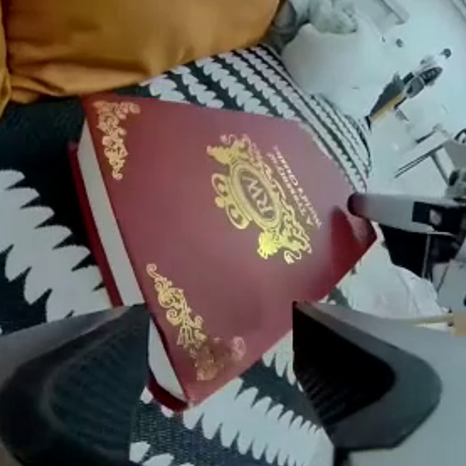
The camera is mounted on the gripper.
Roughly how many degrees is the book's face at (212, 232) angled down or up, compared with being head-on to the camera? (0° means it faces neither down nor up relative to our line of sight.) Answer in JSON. {"direction": "up", "degrees": 27}
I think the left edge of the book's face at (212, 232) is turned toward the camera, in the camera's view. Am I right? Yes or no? yes
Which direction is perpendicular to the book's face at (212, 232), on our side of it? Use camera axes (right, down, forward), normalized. [0.56, -0.39, -0.73]
